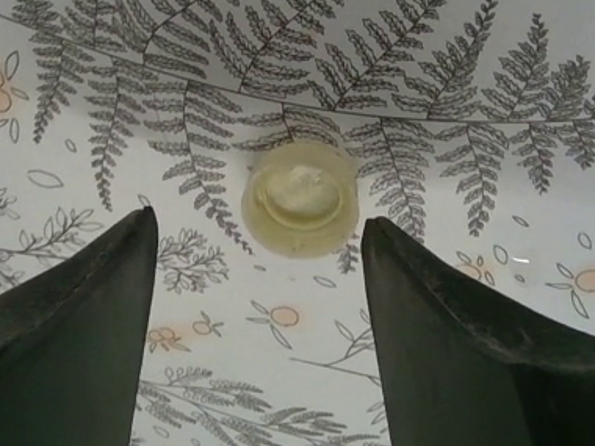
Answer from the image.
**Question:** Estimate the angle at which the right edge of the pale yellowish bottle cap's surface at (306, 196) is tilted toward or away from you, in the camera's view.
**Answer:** 6 deg toward

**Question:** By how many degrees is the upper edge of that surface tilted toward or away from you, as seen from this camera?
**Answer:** 33 deg toward

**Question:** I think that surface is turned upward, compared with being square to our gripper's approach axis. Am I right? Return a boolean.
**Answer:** True

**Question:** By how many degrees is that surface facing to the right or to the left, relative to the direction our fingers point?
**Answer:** 8 deg left

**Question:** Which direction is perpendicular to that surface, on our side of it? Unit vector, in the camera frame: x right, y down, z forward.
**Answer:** x=-0.10, y=0.58, z=-0.81

